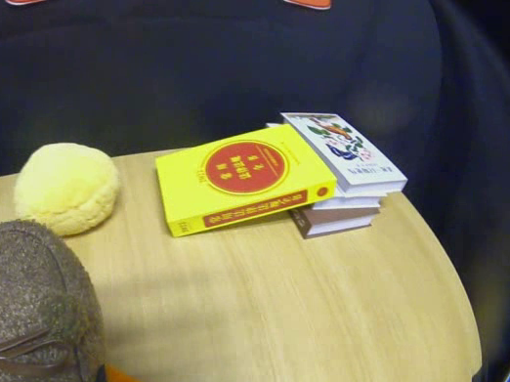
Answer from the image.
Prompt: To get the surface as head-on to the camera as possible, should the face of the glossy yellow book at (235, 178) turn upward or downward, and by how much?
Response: Turn it 47 degrees downward.

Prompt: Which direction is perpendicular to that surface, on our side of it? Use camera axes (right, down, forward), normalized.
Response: (-0.08, -0.70, -0.71)

